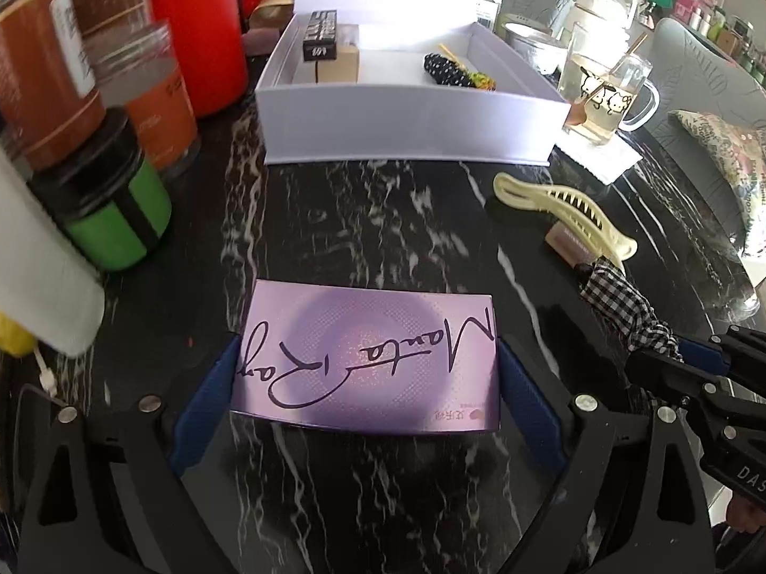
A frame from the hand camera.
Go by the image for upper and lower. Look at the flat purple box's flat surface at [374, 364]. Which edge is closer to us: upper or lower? Lower.
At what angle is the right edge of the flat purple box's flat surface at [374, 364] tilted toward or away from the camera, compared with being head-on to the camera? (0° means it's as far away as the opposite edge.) 2° away.
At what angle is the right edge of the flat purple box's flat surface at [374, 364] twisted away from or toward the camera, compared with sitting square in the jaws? 0°.
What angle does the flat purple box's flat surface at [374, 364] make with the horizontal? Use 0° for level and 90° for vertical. 4°.
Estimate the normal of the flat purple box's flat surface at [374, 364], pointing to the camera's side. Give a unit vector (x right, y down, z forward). [0.06, -0.42, -0.90]
